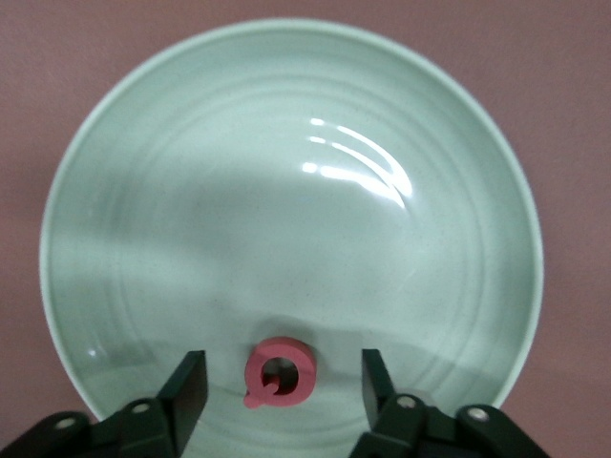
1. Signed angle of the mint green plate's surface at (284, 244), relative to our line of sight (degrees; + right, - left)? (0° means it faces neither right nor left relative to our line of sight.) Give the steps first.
Normal (right, down, forward): [-0.05, 0.12, -0.99]
Result: -6
